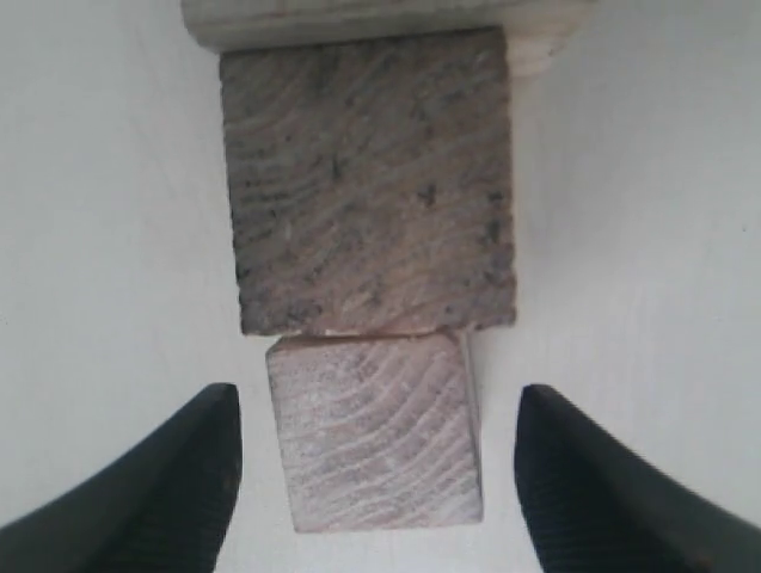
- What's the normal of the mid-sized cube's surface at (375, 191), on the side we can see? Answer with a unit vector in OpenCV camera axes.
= [-0.14, 0.18, -0.97]
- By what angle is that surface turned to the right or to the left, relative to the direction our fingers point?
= to the left by 9°
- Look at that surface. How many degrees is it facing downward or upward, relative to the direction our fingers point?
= upward by 12°
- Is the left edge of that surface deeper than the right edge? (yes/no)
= yes
